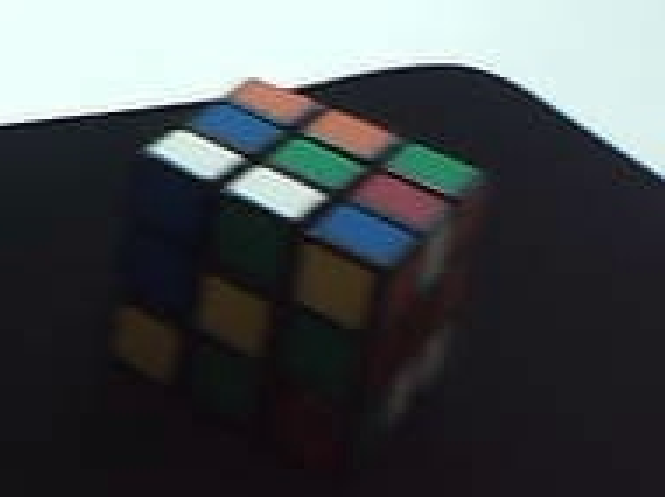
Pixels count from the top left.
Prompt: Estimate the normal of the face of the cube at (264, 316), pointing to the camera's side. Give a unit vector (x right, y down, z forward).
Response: [-0.38, 0.41, -0.83]

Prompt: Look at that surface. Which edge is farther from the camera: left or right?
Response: The left edge

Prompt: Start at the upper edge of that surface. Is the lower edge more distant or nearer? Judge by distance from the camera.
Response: More distant

